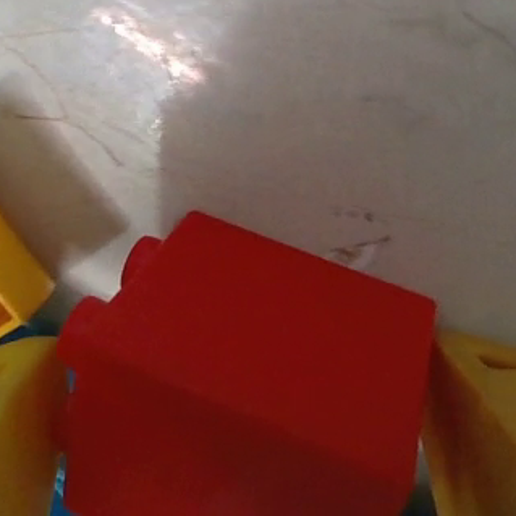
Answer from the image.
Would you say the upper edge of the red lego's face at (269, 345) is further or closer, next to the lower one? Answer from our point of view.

Further

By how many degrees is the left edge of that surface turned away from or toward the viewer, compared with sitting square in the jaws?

Toward by 11°

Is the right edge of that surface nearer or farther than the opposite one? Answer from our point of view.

Farther

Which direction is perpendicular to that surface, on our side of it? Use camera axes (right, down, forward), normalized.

[0.19, -0.73, -0.66]

